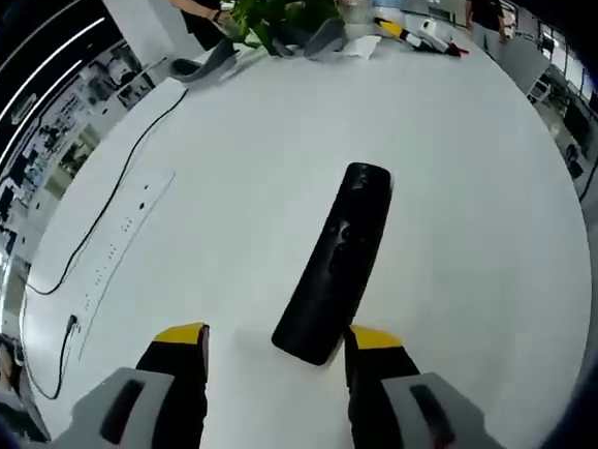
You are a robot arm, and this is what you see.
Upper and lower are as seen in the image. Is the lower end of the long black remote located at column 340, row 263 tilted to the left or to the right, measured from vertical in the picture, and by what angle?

21 degrees left

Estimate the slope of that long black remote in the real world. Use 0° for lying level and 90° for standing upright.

1 degree

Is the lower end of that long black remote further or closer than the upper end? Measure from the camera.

closer

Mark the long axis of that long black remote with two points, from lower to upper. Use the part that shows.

column 297, row 358 and column 373, row 165

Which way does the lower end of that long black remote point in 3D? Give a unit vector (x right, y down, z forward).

[-0.40, 0.84, -0.36]

